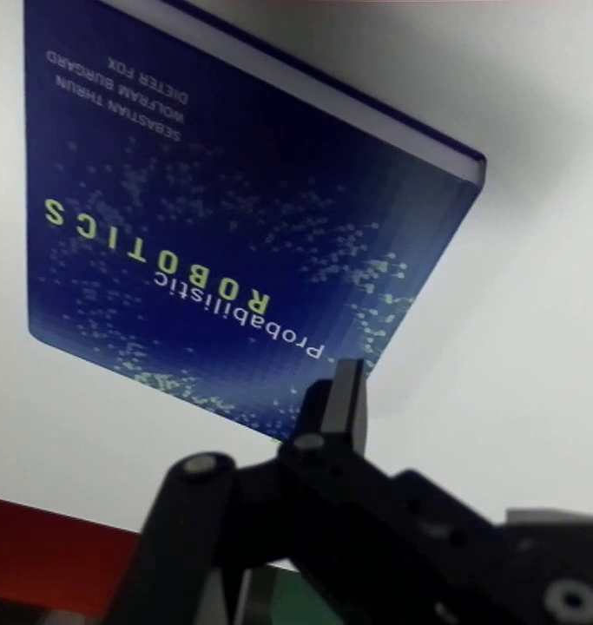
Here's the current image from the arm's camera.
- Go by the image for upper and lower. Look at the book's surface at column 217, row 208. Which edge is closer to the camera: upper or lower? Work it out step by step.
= Normal (right, down, forward): x=-0.30, y=0.63, z=-0.72
Result: the upper edge
